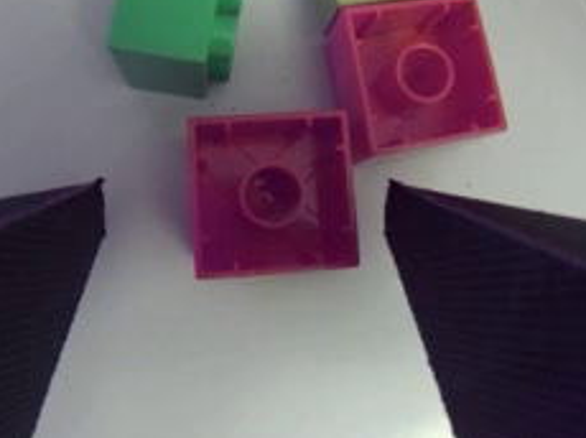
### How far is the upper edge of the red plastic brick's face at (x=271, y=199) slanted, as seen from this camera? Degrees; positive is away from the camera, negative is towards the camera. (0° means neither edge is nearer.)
7

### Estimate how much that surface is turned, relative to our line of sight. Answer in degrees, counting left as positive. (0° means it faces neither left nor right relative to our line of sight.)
-3

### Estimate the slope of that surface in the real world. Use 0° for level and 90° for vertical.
5 degrees.

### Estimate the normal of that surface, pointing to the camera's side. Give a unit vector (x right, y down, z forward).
(0.08, -0.09, -0.99)

